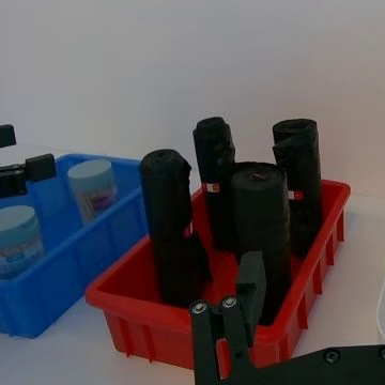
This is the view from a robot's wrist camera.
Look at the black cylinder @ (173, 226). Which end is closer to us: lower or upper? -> upper
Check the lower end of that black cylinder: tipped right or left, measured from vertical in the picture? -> right
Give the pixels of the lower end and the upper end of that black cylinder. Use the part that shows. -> (187, 307) and (160, 149)
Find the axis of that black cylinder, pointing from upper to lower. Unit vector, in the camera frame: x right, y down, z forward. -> x=0.13, y=0.85, z=0.50
